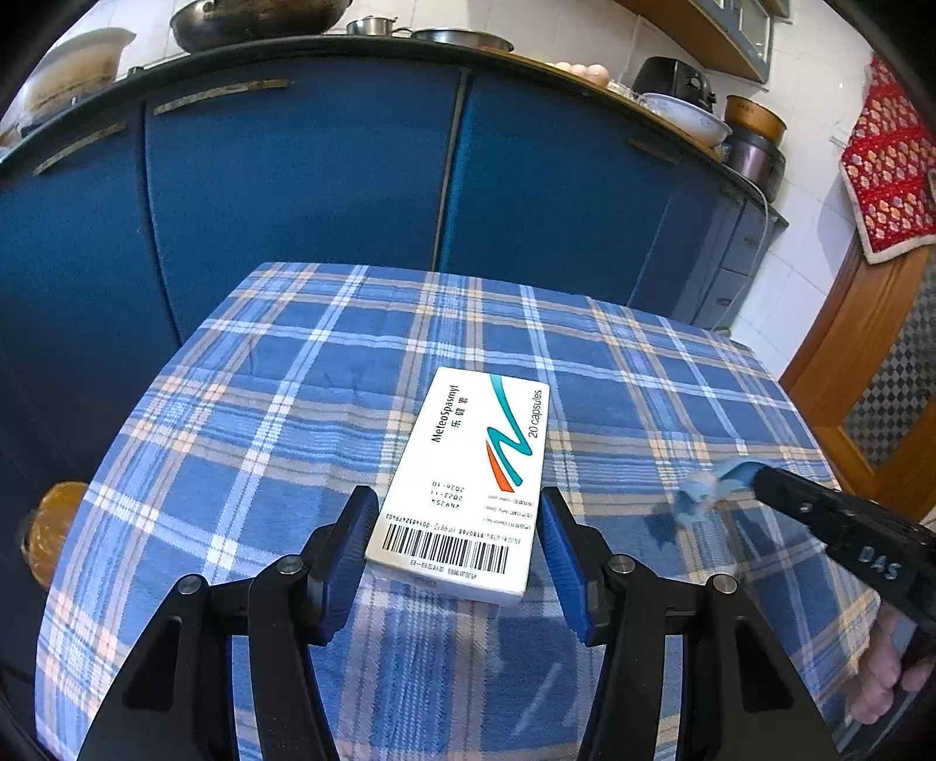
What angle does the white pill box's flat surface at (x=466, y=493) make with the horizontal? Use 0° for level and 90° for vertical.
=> 7°
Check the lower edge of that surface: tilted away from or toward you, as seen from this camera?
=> toward
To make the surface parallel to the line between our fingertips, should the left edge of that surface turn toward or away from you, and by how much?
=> turn it 1° away from me
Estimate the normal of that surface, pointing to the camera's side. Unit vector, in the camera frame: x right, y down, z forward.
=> x=0.05, y=-0.72, z=-0.69
